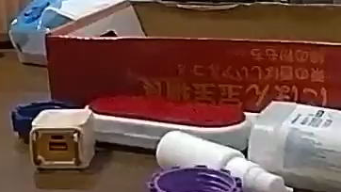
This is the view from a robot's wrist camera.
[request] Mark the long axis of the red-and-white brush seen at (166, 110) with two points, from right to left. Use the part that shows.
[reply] (244, 119) and (89, 102)
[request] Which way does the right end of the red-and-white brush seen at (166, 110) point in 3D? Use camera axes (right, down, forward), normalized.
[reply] x=0.91, y=0.09, z=-0.41
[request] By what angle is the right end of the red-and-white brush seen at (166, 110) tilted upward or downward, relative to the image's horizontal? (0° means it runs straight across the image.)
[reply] 6° down.
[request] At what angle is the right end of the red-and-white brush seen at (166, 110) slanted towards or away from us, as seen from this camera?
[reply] 25° towards.
